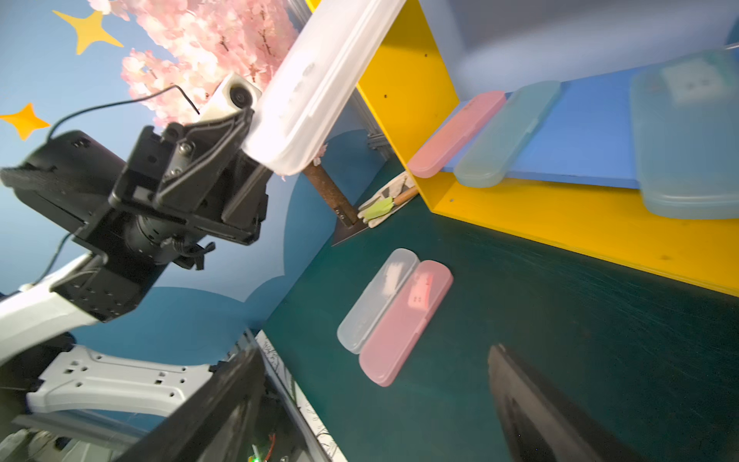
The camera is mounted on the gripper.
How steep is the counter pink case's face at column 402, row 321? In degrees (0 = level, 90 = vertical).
1 deg
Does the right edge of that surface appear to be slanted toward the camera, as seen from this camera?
yes
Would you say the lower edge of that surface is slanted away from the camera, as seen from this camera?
no
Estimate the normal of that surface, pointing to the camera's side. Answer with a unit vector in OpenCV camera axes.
x=-0.54, y=-0.65, z=-0.53
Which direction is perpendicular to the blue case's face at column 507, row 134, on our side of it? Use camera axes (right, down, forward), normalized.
x=-0.52, y=-0.65, z=-0.56
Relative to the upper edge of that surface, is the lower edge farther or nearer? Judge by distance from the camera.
nearer
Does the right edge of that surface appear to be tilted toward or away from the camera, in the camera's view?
toward
